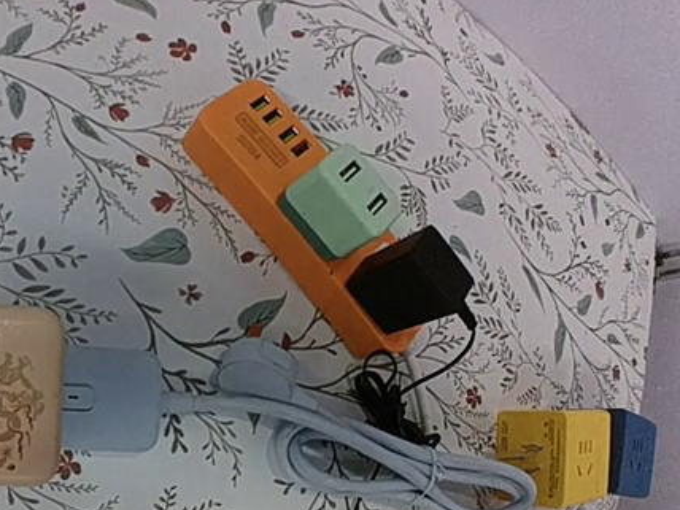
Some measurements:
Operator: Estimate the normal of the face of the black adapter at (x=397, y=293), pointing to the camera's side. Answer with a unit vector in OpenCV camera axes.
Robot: x=-0.53, y=0.55, z=-0.64
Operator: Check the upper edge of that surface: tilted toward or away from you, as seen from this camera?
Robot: Toward me.
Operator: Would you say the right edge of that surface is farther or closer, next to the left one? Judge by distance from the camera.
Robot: Closer.
